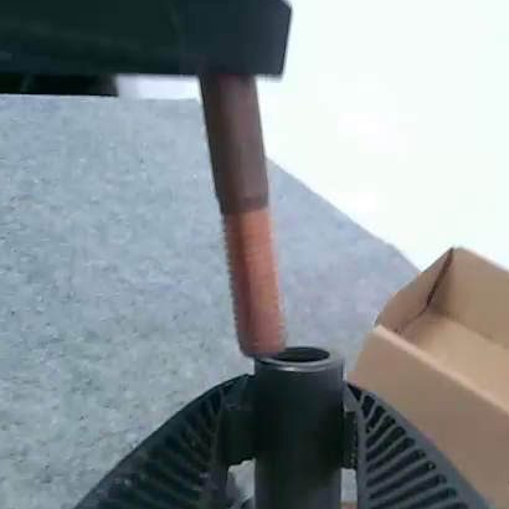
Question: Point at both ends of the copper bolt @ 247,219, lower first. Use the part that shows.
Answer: 264,355 and 229,73

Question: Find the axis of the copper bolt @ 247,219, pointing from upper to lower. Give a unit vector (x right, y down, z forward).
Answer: [0.10, 0.88, 0.46]

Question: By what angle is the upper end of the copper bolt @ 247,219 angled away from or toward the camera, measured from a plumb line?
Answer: away from the camera by 2 degrees

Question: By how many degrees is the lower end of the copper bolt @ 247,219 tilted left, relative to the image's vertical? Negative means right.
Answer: -7

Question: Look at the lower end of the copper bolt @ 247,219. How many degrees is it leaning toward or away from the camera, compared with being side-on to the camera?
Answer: away from the camera by 25 degrees

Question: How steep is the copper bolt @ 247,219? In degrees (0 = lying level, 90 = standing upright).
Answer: 70 degrees

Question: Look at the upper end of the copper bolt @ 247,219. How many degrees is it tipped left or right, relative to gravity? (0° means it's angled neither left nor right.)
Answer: left by 20 degrees

